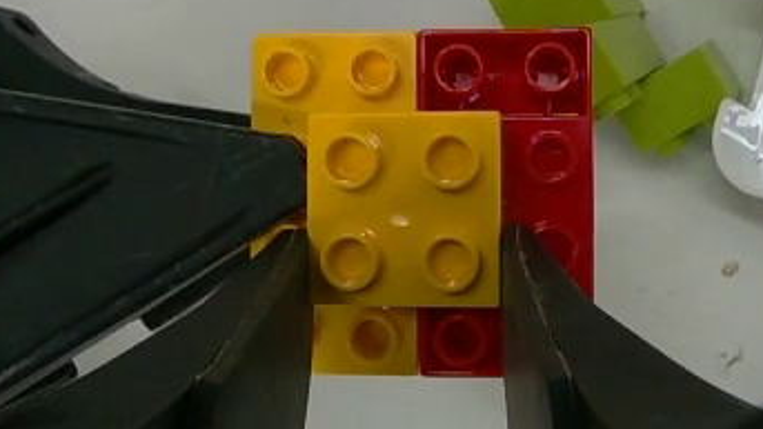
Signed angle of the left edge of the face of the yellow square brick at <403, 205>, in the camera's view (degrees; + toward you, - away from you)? -3
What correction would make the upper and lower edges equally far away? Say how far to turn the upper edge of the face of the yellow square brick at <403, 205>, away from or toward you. turn it 4 deg away from me
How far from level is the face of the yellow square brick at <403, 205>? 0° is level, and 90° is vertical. 36 deg
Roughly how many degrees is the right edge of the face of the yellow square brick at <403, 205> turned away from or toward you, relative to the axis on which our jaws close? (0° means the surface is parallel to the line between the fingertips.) 0 deg
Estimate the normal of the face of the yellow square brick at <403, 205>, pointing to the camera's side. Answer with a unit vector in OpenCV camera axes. [-0.07, 0.08, -0.99]
